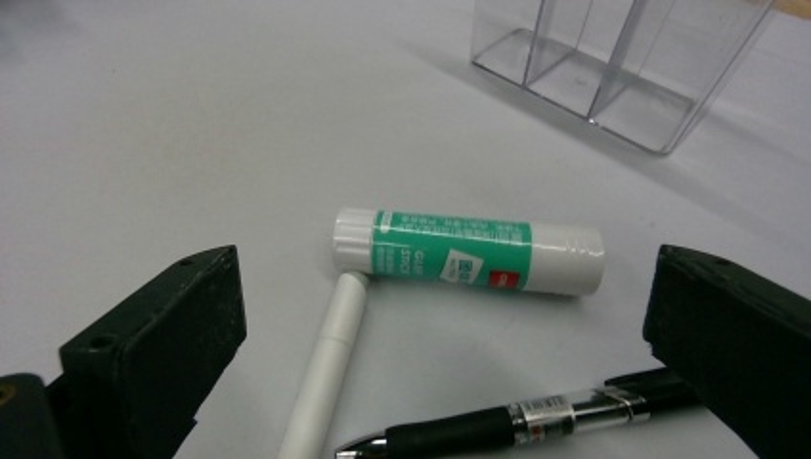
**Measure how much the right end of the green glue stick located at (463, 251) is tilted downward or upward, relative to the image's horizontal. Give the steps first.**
Ends: right (603, 266); left (334, 236)
Result: down by 6 deg

